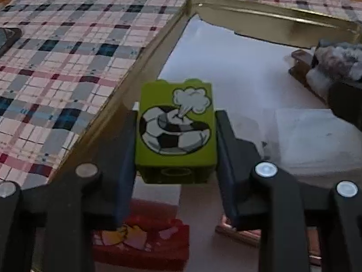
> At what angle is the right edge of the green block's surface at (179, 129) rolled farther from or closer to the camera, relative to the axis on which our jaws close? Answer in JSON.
{"direction": "closer", "degrees": 3}
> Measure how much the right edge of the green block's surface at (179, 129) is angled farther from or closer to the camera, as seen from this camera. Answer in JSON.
{"direction": "closer", "degrees": 2}
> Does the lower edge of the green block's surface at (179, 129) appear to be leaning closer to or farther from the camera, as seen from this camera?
closer
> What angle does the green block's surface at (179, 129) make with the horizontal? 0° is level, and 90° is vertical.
14°
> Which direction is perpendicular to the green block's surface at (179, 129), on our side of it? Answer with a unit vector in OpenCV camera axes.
(-0.03, -0.41, -0.91)
